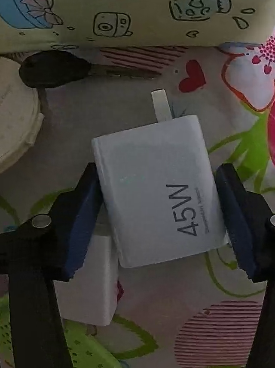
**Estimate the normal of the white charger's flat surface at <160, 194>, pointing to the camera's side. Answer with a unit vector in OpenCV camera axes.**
(-0.12, 0.07, -0.99)

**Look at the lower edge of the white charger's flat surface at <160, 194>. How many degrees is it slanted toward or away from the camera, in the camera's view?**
Away from the camera by 7 degrees

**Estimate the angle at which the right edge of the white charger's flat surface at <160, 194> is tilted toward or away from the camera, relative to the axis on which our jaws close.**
Toward the camera by 2 degrees

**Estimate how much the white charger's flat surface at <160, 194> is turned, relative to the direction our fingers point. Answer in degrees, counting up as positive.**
28

